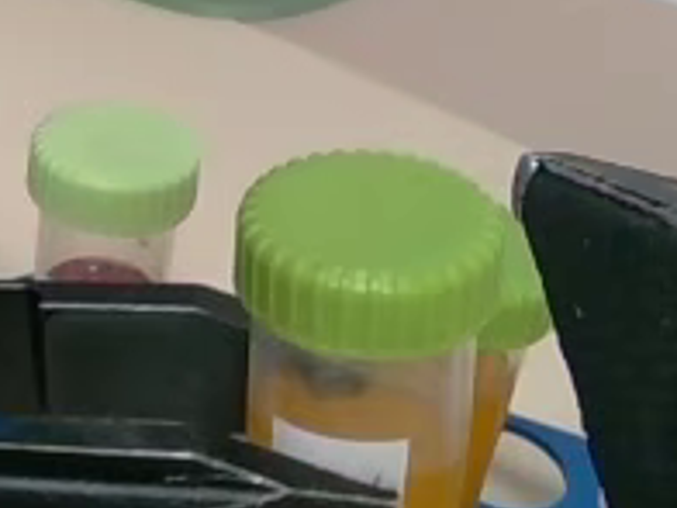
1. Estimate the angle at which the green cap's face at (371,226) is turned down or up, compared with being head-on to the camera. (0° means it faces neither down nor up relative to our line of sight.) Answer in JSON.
{"direction": "up", "degrees": 55}
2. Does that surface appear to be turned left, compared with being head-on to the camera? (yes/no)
no
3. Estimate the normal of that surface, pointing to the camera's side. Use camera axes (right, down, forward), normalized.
x=0.11, y=-0.80, z=-0.59
